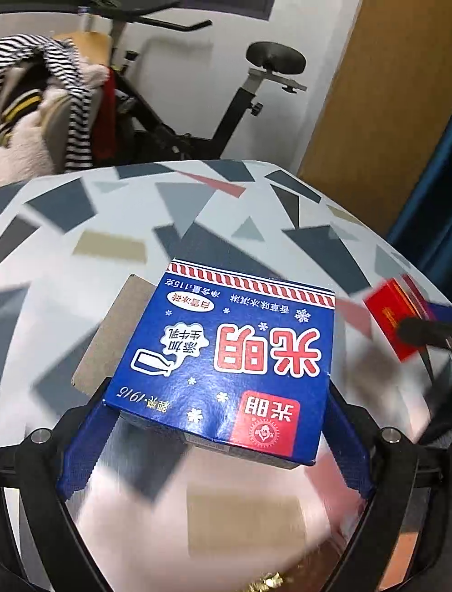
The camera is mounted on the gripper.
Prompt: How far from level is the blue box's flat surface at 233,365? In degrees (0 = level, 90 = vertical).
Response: 13°

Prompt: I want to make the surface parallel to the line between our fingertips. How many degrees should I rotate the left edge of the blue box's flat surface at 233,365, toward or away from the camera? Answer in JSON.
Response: {"turn": "toward", "degrees": 1}

